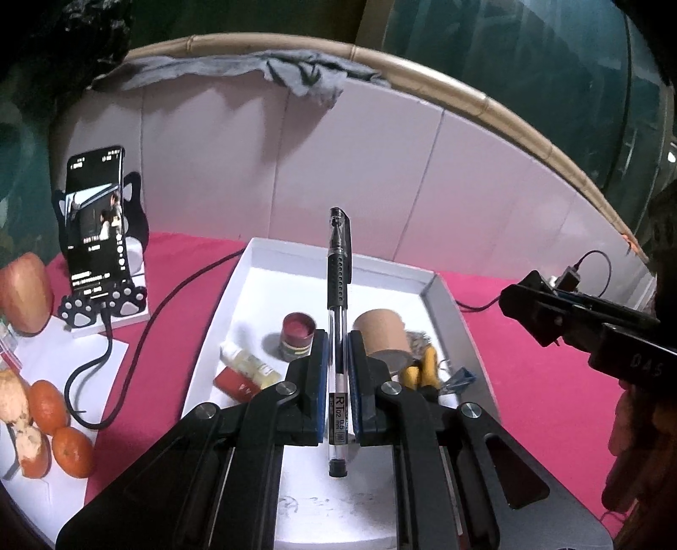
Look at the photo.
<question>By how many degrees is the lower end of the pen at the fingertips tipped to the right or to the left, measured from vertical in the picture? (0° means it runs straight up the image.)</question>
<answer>0 deg.</answer>
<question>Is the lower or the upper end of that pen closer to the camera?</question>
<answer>The lower end.</answer>
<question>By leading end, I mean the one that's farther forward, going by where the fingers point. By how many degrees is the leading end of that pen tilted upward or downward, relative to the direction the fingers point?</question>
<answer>Upward by 45 deg.</answer>
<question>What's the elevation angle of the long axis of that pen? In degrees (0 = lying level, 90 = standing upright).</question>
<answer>22 deg.</answer>
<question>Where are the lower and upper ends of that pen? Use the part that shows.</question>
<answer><337, 477> and <338, 207></answer>
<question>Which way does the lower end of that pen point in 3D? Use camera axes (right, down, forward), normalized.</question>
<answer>(0.00, 0.87, -0.49)</answer>
